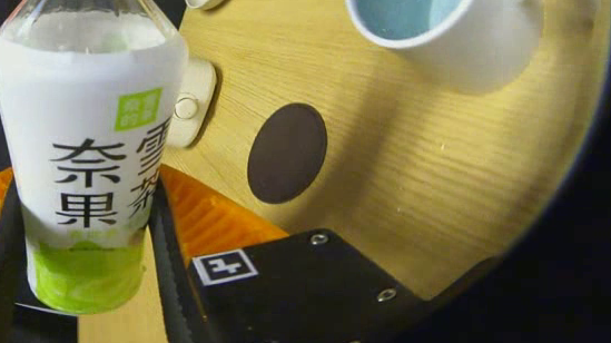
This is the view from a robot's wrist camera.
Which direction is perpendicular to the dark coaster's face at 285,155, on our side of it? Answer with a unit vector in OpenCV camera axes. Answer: (-0.68, -0.16, -0.71)
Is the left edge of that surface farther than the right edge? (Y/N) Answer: Y
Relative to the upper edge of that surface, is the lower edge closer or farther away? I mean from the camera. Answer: Closer
